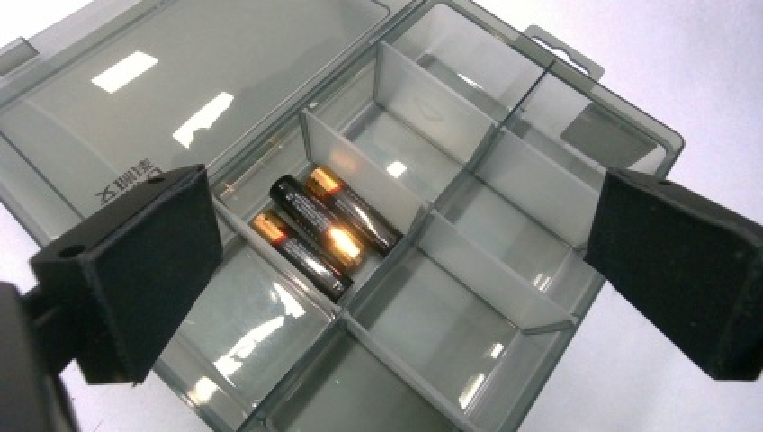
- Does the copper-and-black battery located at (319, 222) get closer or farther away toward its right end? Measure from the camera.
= Closer.
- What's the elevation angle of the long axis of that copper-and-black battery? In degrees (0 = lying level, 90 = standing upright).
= 1°.
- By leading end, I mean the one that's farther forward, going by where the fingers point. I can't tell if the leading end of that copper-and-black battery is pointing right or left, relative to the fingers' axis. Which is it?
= Left.
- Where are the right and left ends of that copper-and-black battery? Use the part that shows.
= (361, 261) and (275, 182)
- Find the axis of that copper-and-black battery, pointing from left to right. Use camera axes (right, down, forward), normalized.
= x=0.74, y=0.66, z=-0.15
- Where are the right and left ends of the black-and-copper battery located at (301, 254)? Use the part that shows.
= (344, 292) and (258, 215)
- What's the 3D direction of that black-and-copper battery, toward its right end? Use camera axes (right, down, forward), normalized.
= x=0.76, y=0.64, z=-0.14
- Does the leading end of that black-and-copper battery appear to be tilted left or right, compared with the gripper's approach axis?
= Left.
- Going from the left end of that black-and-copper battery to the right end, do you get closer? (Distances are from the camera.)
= Yes.
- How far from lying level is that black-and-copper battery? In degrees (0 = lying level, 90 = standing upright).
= 1°.
